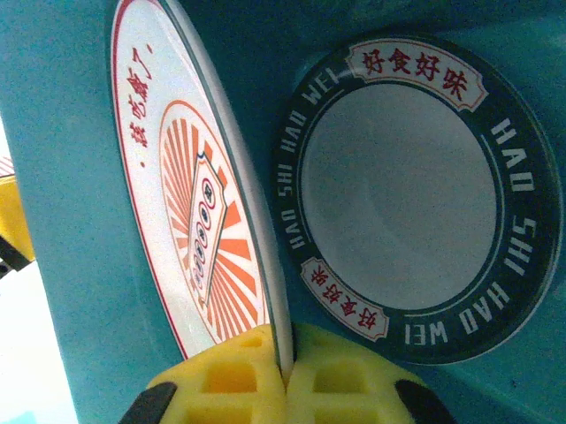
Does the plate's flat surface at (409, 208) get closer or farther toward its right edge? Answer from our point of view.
Closer

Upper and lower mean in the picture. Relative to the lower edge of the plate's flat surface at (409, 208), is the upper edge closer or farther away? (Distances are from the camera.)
Closer

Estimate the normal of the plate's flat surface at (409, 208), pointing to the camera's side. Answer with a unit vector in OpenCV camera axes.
(-0.79, 0.20, -0.58)

